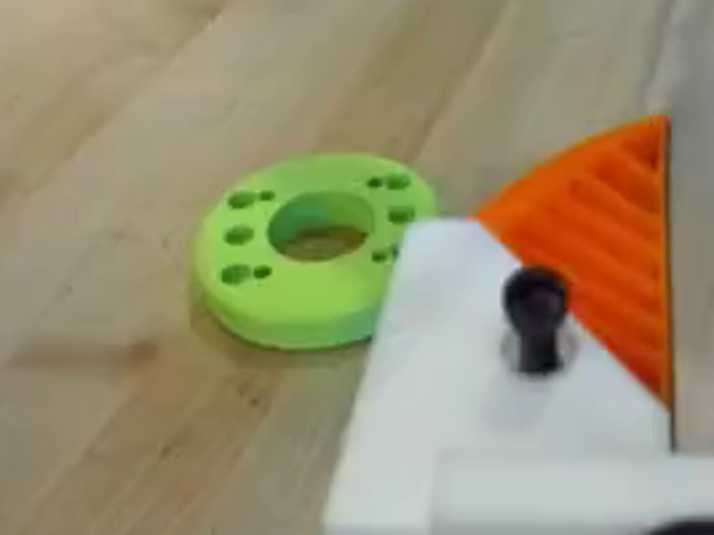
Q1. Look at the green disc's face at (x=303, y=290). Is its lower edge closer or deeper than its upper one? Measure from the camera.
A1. Closer

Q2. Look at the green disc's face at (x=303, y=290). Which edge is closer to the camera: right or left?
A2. The right edge

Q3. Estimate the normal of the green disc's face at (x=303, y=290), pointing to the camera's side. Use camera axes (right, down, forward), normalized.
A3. (-0.12, -0.68, -0.72)

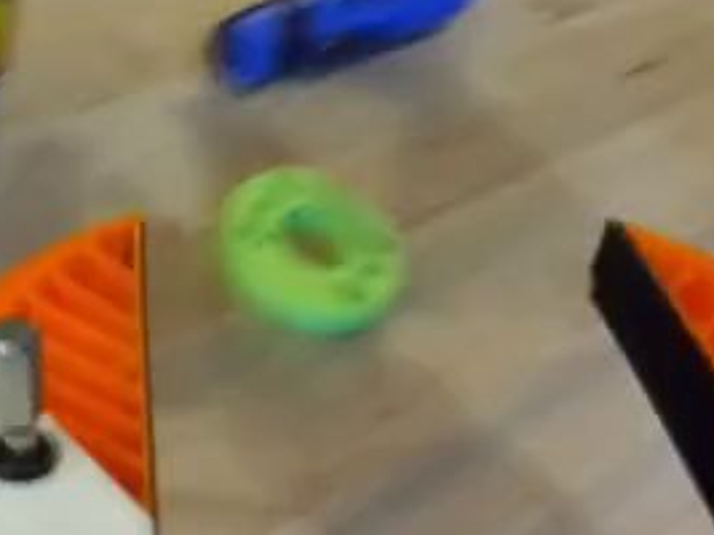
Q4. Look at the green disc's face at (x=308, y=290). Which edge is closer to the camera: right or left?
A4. The left edge

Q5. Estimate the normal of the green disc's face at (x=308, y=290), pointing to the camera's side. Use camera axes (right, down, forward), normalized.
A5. (0.42, -0.55, -0.72)

